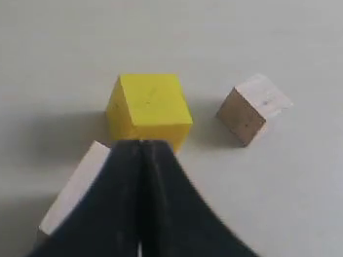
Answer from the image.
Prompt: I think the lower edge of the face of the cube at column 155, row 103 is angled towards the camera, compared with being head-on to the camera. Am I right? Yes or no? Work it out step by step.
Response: Normal (right, down, forward): (0.31, -0.57, -0.76)
Result: Yes

